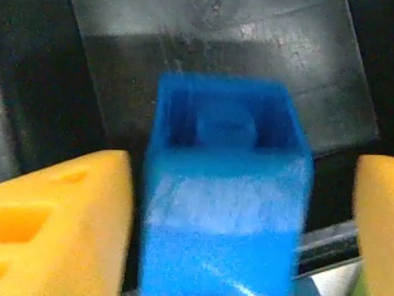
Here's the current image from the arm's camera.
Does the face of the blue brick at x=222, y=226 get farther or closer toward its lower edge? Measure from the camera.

Farther

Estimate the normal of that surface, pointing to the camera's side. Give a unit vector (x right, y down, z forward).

[0.01, 0.23, -0.97]

